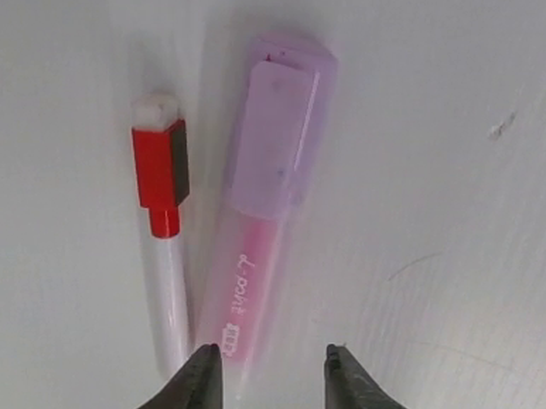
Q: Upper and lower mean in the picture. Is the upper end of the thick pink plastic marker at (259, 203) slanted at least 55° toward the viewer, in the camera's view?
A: No.
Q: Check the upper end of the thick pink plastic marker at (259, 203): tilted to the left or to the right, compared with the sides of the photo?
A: Right.
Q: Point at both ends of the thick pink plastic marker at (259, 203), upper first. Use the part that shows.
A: (299, 38) and (221, 359)
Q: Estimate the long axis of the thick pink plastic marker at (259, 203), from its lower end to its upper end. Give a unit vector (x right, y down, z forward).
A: [0.22, -0.86, -0.47]
